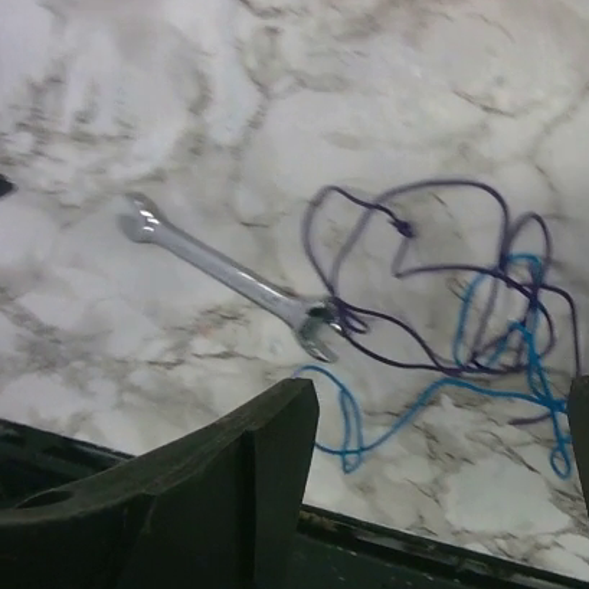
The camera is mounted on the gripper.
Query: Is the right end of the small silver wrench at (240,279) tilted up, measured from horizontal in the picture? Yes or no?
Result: No.
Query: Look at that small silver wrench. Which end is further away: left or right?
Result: Left.
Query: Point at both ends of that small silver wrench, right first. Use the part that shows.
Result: (347,341) and (117,208)
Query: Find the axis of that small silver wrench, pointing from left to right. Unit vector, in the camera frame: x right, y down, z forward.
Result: x=0.73, y=0.43, z=-0.53
